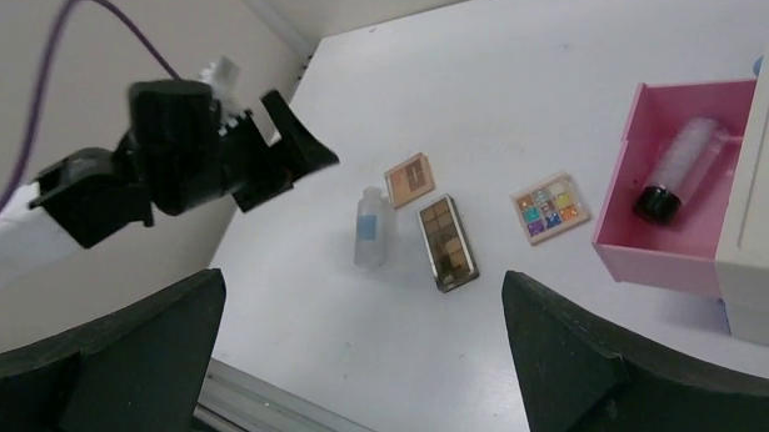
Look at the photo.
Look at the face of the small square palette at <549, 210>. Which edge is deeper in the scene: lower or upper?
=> upper
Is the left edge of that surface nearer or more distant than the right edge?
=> more distant
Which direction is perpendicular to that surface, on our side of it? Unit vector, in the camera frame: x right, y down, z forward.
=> [-0.55, -0.47, -0.69]
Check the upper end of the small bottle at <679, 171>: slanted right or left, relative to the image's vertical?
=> right
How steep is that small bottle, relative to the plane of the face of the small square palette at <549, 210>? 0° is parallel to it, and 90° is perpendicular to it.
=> 3°
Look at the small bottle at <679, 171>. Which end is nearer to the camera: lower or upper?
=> lower
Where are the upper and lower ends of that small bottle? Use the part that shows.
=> <714, 119> and <646, 219>
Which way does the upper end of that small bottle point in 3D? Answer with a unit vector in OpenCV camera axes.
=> [0.61, -0.79, 0.13]
